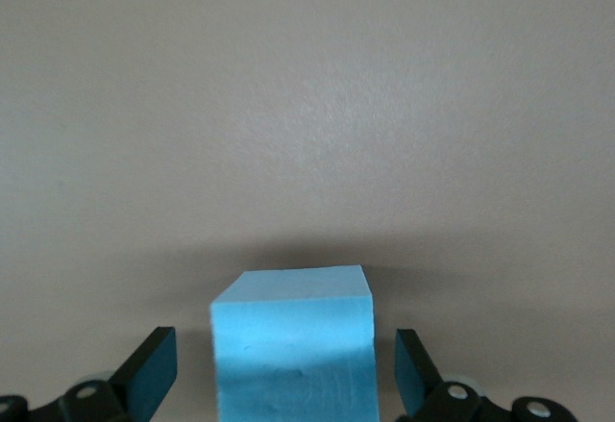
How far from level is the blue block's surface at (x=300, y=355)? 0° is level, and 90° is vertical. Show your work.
Normal (right, down, forward): x=-0.05, y=0.05, z=-1.00
Up: x=-0.06, y=0.07, z=-1.00
Result: 1°
